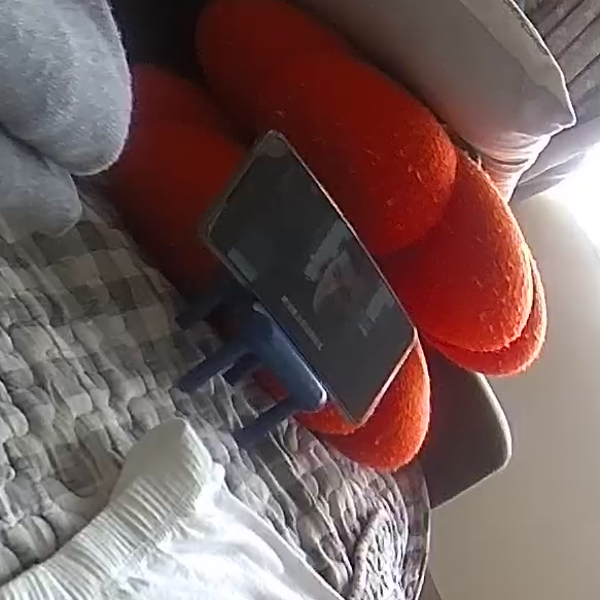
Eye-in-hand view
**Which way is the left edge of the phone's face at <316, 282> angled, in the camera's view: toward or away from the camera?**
toward

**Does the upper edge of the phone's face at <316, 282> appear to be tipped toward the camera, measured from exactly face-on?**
yes

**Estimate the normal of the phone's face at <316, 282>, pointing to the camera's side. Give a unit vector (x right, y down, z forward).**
x=0.64, y=0.15, z=-0.75

